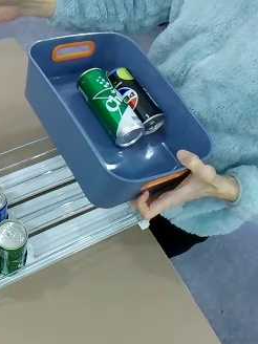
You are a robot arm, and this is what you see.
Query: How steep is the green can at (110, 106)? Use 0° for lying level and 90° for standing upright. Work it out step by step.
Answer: Ends: upper (84, 72); lower (135, 141)
Axis, lower to upper (right, down, forward): (-0.53, -0.79, 0.31)
Up: (0.29, -0.56, -0.78)
Result: 3 degrees
